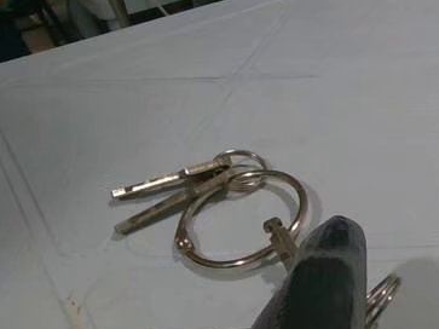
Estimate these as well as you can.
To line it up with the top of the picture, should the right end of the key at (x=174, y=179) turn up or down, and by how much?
turn it down by 17 degrees
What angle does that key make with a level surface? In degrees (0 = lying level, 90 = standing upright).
7 degrees
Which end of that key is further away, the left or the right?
left
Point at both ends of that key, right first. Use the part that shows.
(x=231, y=162) and (x=112, y=198)
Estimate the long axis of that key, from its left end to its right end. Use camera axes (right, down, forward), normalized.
x=0.94, y=-0.31, z=-0.17
